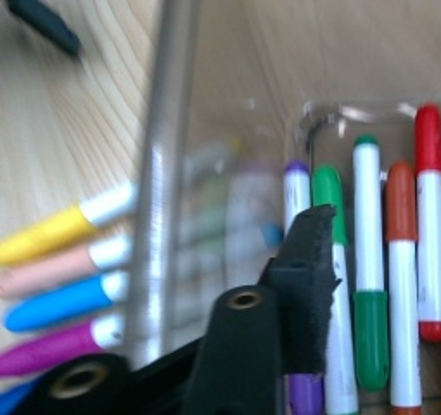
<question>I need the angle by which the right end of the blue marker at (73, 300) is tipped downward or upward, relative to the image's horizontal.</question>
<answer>Up by 18 degrees.</answer>
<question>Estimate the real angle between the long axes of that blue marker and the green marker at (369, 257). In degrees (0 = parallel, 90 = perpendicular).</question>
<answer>71 degrees.</answer>
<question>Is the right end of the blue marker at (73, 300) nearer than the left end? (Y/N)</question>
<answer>Y</answer>
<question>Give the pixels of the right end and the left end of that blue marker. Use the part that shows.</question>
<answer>(130, 282) and (5, 323)</answer>
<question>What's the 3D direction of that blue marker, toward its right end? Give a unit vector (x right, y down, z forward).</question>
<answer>x=0.94, y=-0.31, z=-0.17</answer>
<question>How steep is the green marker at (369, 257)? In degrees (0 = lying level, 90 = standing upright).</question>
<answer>2 degrees.</answer>
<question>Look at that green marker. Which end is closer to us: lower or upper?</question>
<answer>Lower.</answer>
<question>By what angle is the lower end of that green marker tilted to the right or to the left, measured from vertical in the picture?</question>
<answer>Right by 2 degrees.</answer>
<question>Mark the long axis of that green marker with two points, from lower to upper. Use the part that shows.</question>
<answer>(373, 390) and (365, 135)</answer>
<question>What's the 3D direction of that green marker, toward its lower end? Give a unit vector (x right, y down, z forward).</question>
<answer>x=-0.08, y=0.96, z=-0.27</answer>
